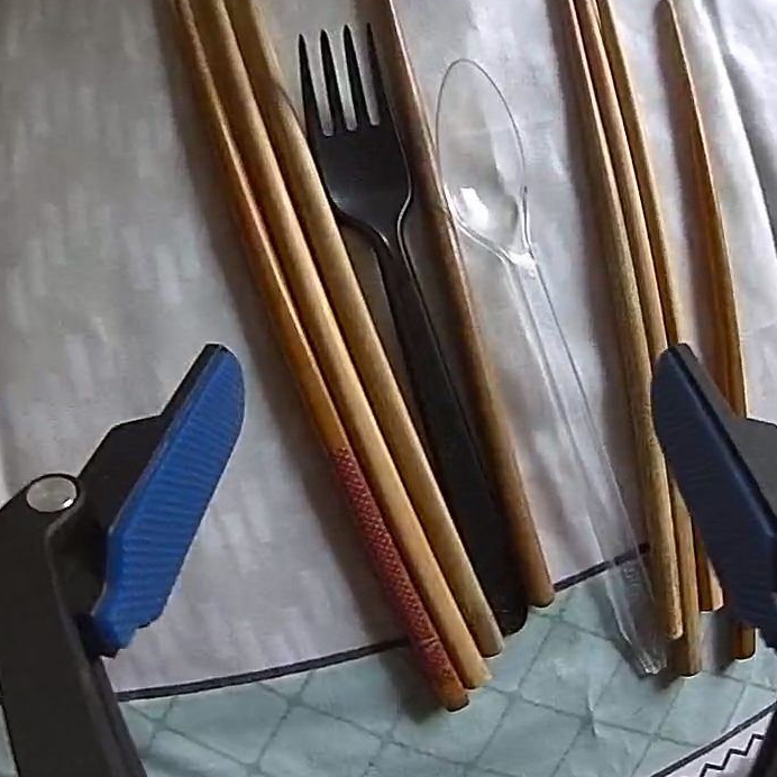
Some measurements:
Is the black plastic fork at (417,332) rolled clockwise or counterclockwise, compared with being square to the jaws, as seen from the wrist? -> counterclockwise
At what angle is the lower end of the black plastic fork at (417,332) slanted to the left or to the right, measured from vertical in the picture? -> to the right by 18°
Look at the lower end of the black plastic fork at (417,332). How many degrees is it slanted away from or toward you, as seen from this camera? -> 0°
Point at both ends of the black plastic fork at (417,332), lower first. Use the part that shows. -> (519,630) and (325,28)
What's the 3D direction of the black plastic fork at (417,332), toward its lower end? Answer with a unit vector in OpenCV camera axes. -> [0.30, 0.95, 0.06]
